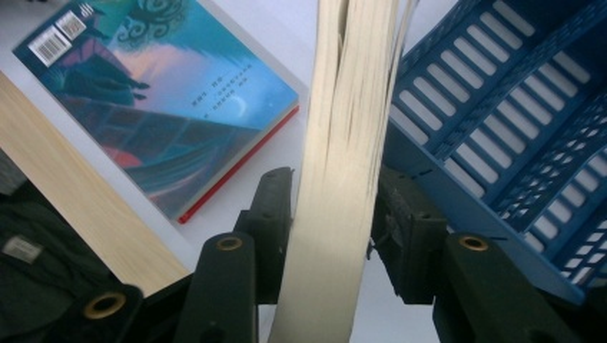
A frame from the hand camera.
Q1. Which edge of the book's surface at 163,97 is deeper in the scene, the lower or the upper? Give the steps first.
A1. Normal (right, down, forward): (0.00, -0.15, -0.99)
Result: upper

